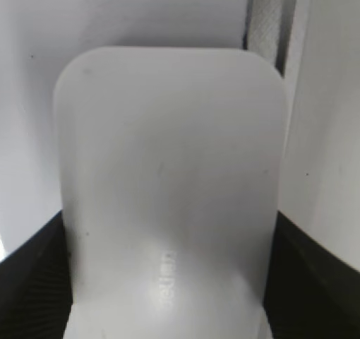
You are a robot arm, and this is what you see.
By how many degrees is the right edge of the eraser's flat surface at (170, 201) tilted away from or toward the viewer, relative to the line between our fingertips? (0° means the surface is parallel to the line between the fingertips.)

Toward the viewer by 3°

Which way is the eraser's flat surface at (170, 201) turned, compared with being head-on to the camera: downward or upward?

Downward

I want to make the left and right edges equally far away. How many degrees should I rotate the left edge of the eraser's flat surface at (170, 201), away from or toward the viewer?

Turn it toward the viewer by 1°

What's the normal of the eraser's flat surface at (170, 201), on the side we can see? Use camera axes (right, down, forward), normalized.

(0.01, 0.32, -0.95)

